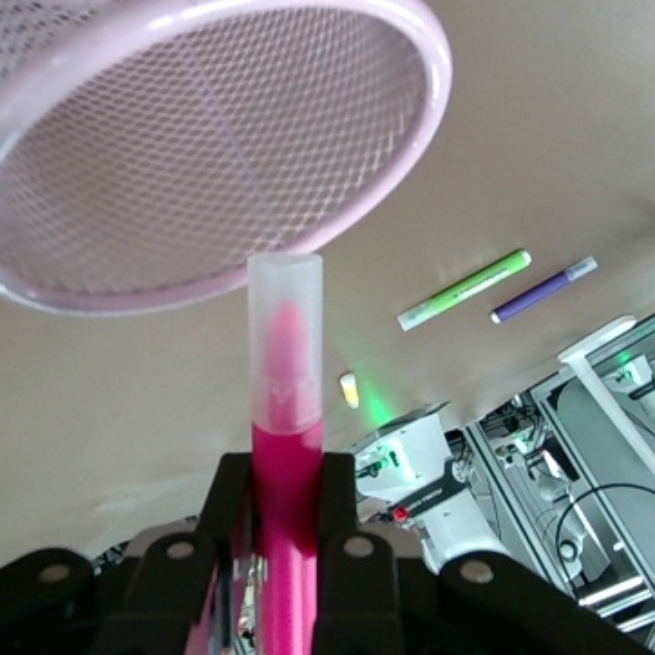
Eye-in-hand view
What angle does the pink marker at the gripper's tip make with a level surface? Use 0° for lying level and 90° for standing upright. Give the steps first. Ends: upper (x=288, y=255); lower (x=284, y=654)
Axis, lower to upper (right, down, forward): [0.01, -0.97, -0.23]
Up: [0.43, 0.86, -0.28]
Result: 50 deg.
